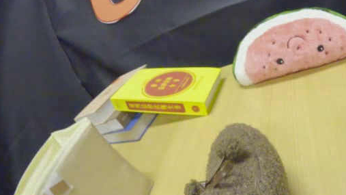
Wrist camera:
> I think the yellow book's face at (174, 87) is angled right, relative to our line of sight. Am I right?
No.
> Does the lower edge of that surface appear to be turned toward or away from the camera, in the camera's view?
Toward.
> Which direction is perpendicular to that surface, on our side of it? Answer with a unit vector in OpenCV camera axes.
x=-0.24, y=-0.79, z=-0.56
